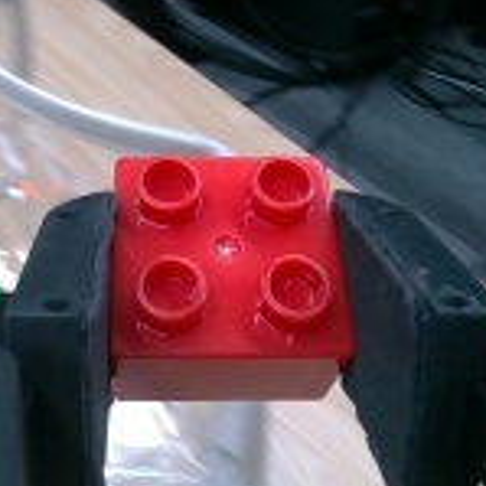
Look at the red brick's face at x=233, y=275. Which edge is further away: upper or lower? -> upper
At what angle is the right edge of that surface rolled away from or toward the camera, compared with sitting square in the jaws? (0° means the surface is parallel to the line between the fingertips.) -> toward by 2 degrees
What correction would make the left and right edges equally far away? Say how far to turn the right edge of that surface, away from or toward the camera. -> turn it toward the camera by 3 degrees
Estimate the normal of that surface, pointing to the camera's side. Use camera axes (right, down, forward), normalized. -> x=0.06, y=-0.53, z=-0.85
